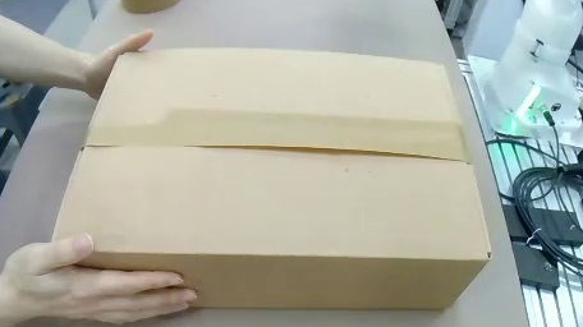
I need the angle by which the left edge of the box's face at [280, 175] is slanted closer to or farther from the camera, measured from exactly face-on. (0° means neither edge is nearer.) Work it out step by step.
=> Normal (right, down, forward): x=0.05, y=-0.66, z=-0.75
Result: 2 deg closer
